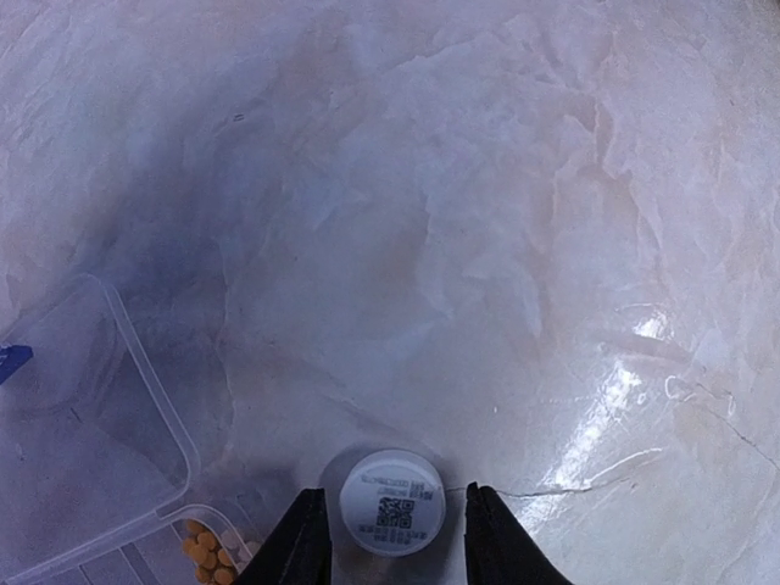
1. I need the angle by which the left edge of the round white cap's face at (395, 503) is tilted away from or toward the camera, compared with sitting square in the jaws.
4° away from the camera
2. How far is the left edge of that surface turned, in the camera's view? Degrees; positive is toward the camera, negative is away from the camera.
-4
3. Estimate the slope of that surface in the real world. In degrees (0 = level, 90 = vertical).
7°
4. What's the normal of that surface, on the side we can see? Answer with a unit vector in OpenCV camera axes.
[-0.08, -0.27, -0.96]
